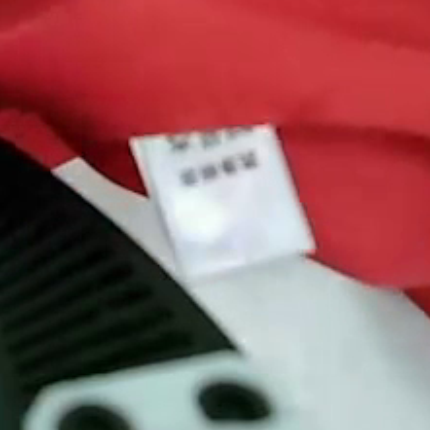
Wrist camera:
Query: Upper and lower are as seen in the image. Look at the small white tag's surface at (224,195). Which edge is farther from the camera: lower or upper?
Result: Lower.
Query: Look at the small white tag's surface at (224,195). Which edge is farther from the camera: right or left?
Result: Right.
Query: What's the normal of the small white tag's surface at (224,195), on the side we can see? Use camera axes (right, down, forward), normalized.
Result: (0.35, 0.29, -0.89)
